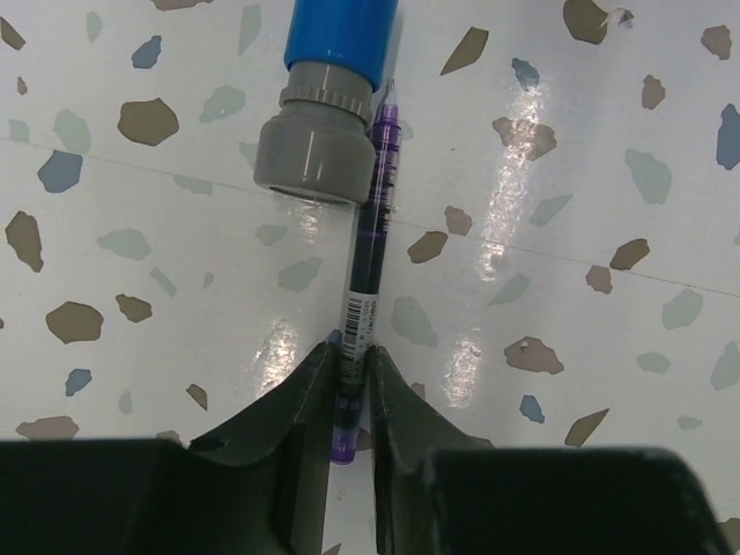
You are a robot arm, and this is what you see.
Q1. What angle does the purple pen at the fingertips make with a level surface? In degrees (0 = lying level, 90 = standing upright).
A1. 1°

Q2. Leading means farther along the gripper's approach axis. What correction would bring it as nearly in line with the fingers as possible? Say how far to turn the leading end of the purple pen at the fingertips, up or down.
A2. turn it 48° down

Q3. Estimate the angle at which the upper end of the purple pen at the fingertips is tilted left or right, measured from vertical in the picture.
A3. 9° right

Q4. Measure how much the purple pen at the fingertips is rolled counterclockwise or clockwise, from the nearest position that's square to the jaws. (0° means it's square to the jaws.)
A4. 11° clockwise

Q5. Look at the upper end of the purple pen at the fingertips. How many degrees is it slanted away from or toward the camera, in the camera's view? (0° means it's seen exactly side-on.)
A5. 7° toward

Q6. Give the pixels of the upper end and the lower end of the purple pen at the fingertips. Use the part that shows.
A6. column 396, row 82 and column 339, row 463

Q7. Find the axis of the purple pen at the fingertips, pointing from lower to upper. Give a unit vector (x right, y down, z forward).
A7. x=0.15, y=-0.98, z=-0.11

